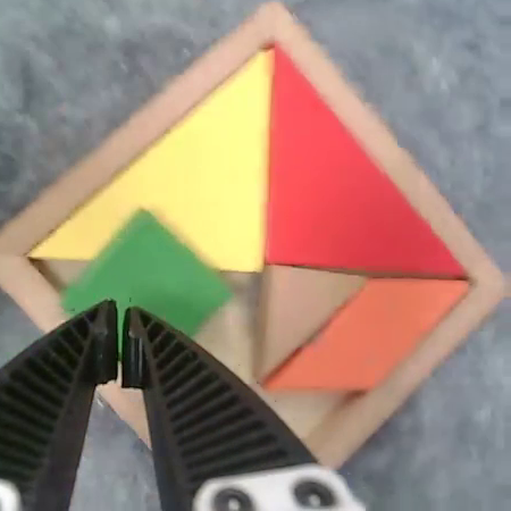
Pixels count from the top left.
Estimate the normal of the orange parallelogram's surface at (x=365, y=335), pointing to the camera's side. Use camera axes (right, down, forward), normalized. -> (0.36, 0.01, -0.93)
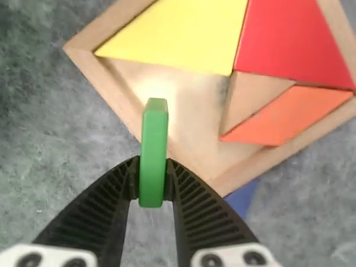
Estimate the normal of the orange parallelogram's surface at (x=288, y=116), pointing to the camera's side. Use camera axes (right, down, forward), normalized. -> (0.12, 0.38, -0.92)
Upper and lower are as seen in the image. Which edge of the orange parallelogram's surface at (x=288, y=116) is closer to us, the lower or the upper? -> Upper
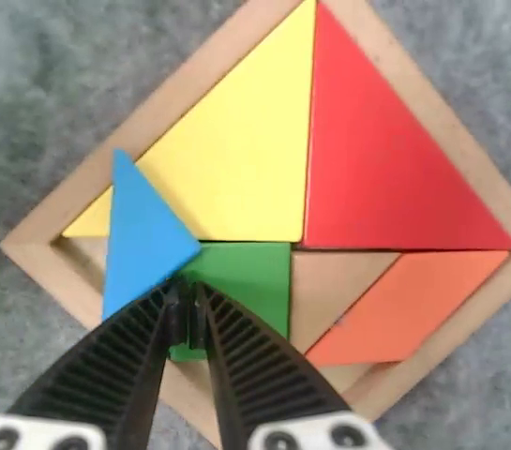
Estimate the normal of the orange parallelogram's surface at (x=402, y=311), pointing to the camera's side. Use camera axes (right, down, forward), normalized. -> (0.21, 0.15, -0.97)
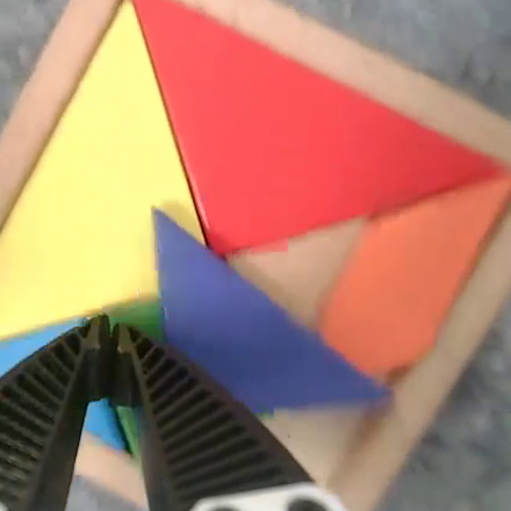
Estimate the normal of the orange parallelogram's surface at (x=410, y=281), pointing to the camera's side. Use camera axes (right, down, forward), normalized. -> (0.16, 0.07, -0.98)
